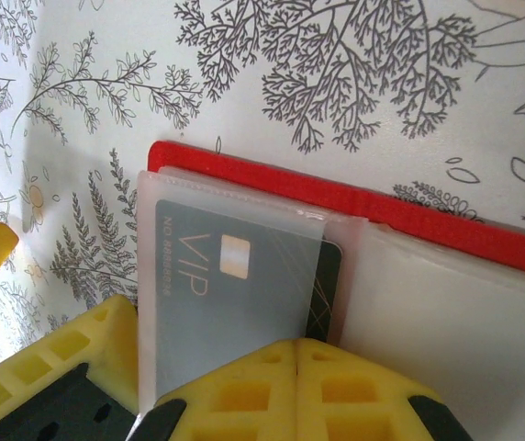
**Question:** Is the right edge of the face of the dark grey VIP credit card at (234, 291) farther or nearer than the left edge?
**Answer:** nearer

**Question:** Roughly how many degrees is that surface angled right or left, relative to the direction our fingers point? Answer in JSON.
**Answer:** {"direction": "left", "degrees": 27}

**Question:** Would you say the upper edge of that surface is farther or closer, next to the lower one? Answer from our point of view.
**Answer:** closer

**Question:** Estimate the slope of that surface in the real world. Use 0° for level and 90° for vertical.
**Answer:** 5°

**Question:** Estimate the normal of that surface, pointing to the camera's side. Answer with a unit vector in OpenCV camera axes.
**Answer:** [-0.52, 0.24, -0.82]

